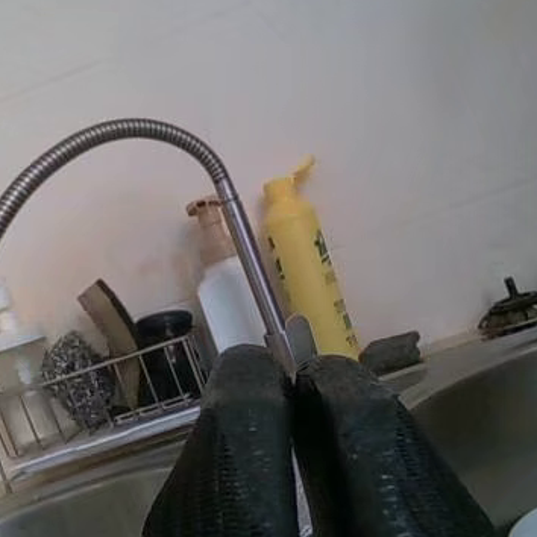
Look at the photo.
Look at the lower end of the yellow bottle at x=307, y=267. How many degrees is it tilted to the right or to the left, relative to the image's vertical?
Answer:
21° to the right
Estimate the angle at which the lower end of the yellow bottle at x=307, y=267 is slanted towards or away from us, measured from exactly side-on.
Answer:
5° towards us
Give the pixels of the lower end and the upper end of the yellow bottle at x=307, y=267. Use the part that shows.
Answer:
x=342, y=361 and x=271, y=171
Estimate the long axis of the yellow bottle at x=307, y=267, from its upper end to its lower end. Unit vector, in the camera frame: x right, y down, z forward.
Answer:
(0.35, 0.93, -0.10)
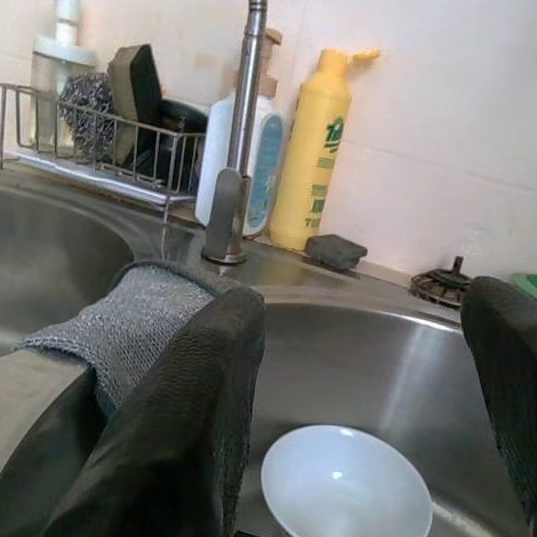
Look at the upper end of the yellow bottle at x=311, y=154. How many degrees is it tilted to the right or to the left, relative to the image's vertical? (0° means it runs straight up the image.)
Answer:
14° to the right
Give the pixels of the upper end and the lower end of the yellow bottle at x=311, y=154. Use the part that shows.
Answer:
x=336, y=50 and x=288, y=248
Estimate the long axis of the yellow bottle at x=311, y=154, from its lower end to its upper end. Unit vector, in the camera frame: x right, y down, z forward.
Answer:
(0.22, -0.94, -0.27)
